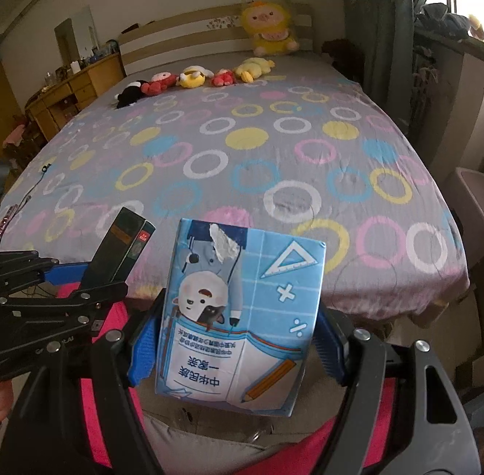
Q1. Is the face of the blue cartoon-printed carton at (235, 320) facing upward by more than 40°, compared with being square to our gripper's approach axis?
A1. no

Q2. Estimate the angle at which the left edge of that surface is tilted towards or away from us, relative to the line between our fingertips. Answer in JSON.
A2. {"direction": "none", "degrees": 0}

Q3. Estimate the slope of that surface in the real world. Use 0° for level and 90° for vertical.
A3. 31°

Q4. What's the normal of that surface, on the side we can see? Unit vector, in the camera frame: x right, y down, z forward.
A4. (0.00, -0.09, -1.00)

